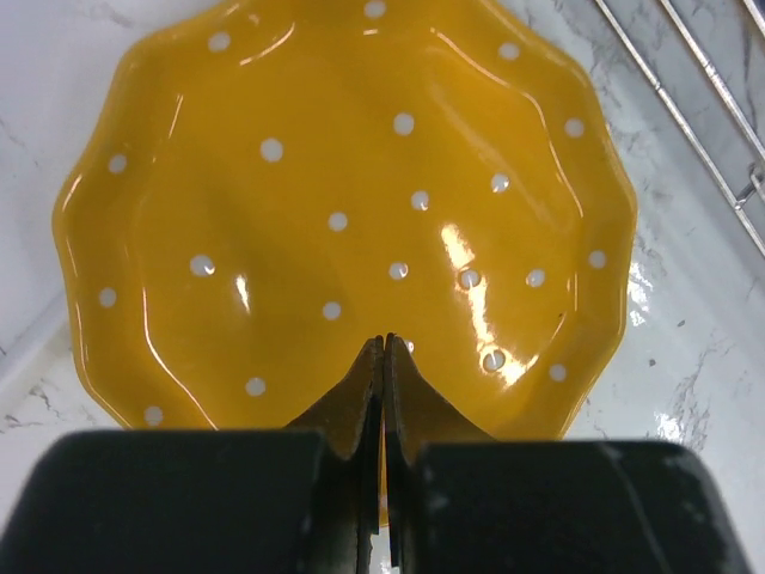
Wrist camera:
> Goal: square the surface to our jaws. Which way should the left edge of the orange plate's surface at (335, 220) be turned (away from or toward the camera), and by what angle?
turn it away from the camera by 12 deg
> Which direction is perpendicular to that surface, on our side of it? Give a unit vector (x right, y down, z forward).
x=0.19, y=0.21, z=-0.96
